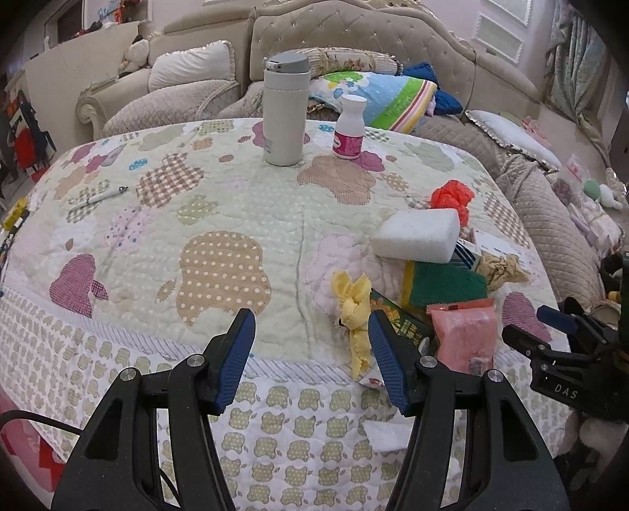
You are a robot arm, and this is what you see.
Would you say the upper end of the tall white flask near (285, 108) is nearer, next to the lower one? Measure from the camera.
Yes
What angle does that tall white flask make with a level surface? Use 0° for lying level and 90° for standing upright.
89°
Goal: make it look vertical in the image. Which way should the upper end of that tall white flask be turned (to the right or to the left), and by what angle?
Turn it to the left by 3°
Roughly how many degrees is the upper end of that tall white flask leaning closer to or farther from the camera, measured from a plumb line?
Closer to the camera by 1°
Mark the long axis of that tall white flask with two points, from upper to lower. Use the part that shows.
(289, 51) and (283, 166)
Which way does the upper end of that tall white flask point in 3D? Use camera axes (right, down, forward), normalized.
x=0.10, y=-0.57, z=-0.81
